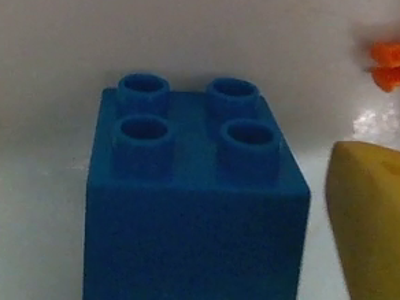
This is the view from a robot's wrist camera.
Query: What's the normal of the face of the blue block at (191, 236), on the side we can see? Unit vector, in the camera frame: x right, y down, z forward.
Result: x=0.07, y=0.53, z=-0.85
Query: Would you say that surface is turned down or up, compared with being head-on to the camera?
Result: Down
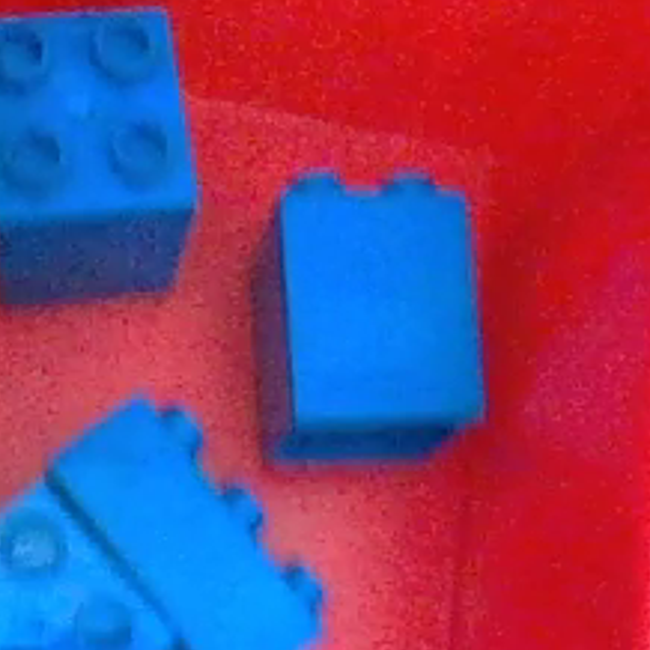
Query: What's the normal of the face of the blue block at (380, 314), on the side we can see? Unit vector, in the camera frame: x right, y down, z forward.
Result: x=0.20, y=-0.31, z=-0.93
